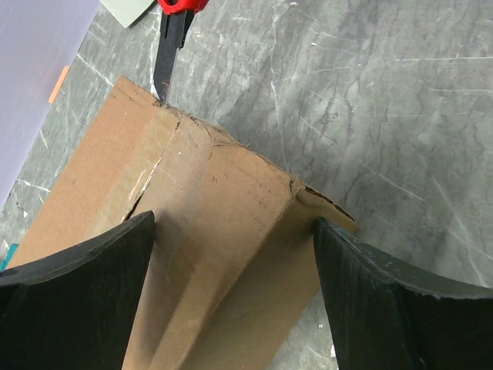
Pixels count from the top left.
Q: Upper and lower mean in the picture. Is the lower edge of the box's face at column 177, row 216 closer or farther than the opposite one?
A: closer
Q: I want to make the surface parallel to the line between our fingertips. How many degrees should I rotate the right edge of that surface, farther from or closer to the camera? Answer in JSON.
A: {"turn": "farther", "degrees": 29}
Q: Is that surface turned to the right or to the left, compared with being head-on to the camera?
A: left
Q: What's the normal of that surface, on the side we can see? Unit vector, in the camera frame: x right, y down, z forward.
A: (-0.49, -0.26, -0.83)
